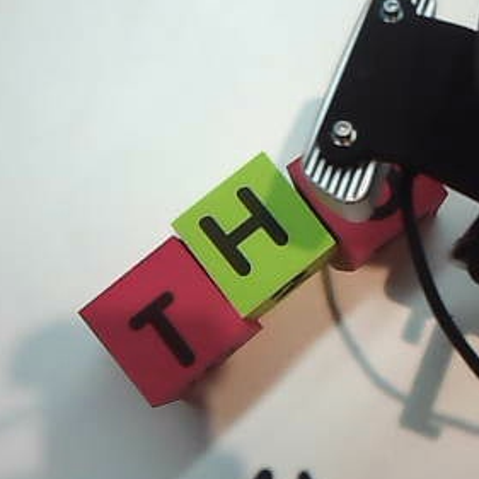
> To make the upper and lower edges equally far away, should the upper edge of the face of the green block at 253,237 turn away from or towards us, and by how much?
turn it towards us by 7°
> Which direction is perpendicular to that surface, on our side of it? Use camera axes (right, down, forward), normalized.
x=-0.16, y=-0.12, z=-0.98
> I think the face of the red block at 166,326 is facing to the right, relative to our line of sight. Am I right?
nope
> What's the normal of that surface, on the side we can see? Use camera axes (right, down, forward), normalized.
x=-0.16, y=-0.12, z=-0.98
